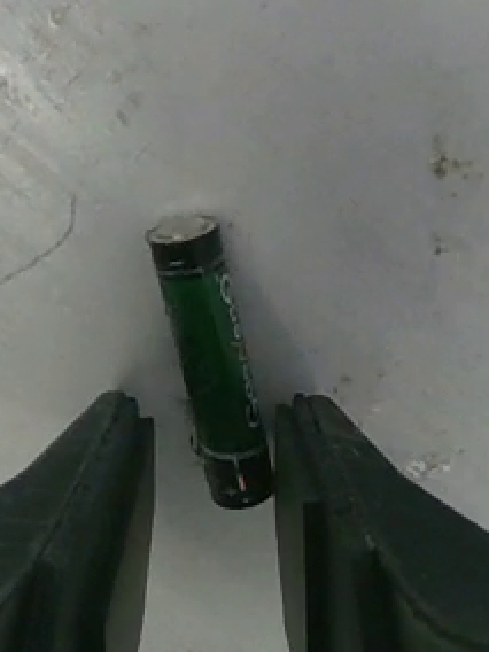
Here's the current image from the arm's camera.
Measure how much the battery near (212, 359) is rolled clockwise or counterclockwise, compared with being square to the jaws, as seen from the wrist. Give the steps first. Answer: Ends: upper (179, 214); lower (246, 507)
Axis, lower to upper (right, down, forward): (-0.19, -0.90, -0.38)
Fingers: (-0.01, -0.79, 0.61)
Result: 13 deg counterclockwise
